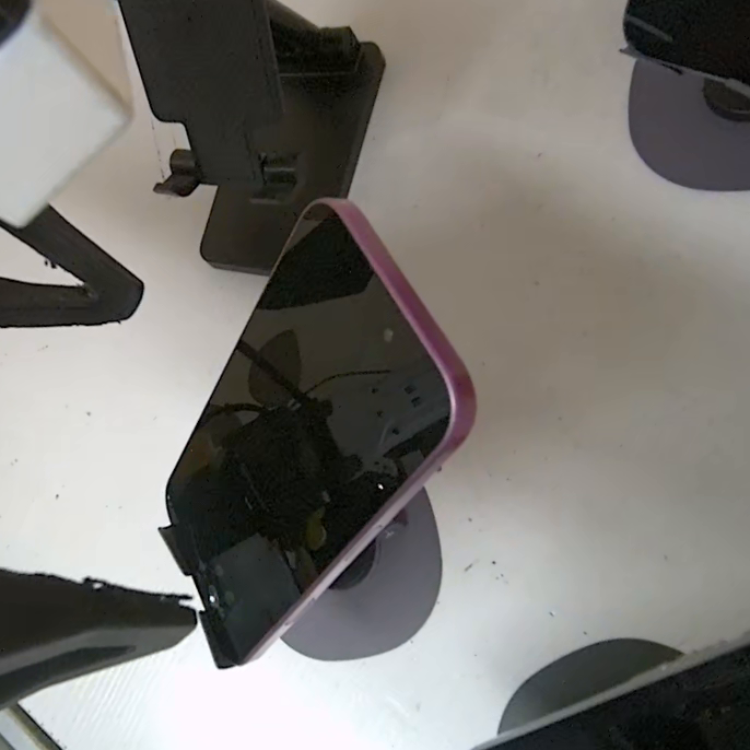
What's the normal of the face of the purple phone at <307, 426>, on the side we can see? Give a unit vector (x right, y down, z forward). x=-0.71, y=0.12, z=-0.70
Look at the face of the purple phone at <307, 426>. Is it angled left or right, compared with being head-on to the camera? left
